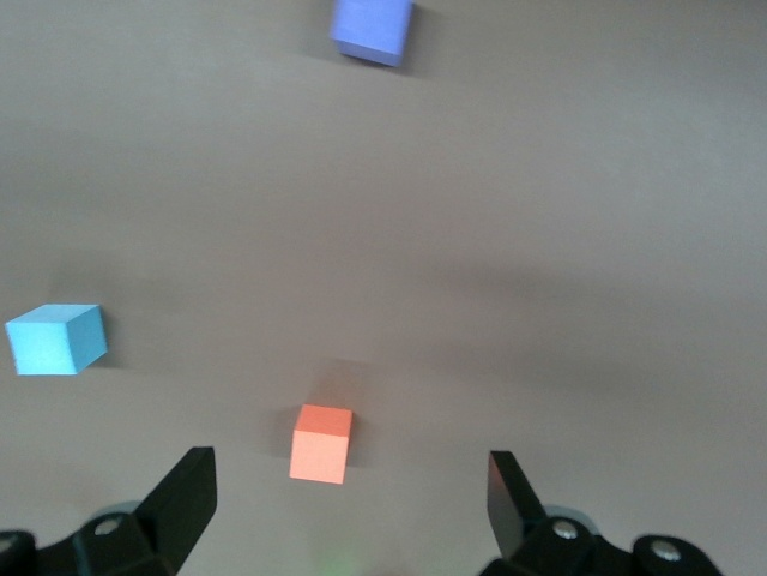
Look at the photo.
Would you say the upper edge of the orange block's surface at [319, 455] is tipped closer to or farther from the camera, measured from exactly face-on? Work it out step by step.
Normal (right, down, forward): x=0.00, y=0.26, z=-0.97
Result: closer
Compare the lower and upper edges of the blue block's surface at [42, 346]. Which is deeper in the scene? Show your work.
Normal (right, down, forward): x=0.04, y=0.28, z=-0.96
Result: lower
